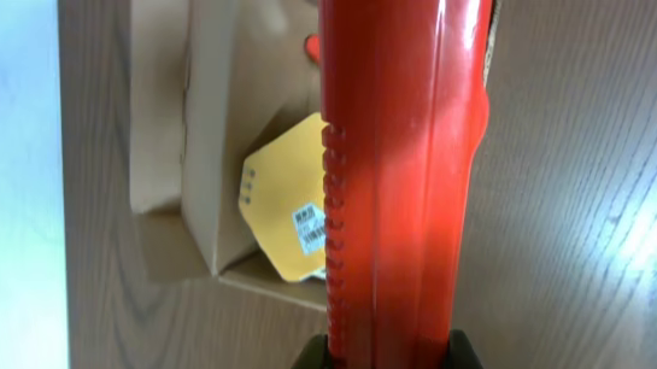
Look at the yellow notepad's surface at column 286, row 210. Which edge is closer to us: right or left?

Right

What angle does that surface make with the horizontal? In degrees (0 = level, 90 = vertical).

5°

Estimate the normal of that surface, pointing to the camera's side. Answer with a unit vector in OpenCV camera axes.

(-0.37, 0.05, -0.93)

